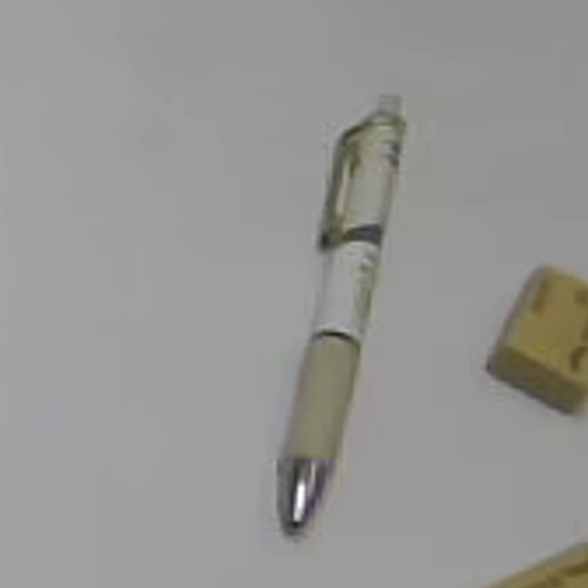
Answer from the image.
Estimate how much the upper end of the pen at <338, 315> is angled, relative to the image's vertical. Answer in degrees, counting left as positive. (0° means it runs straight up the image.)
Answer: -11
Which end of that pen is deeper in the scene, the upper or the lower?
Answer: upper
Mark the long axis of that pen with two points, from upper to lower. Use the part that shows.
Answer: <380, 94> and <296, 535>
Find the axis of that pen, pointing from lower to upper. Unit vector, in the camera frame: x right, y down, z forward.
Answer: [0.15, -0.72, 0.67]
